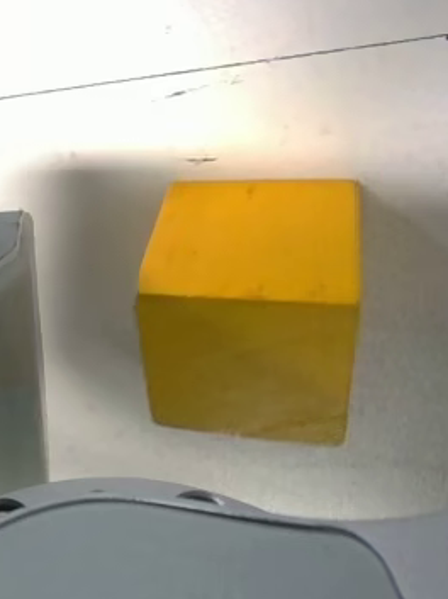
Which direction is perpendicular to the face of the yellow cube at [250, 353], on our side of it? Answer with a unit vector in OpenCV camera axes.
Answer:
(-0.13, 0.61, -0.78)
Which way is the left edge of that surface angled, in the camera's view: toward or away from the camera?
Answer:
away
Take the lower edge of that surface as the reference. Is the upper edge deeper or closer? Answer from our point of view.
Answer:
closer
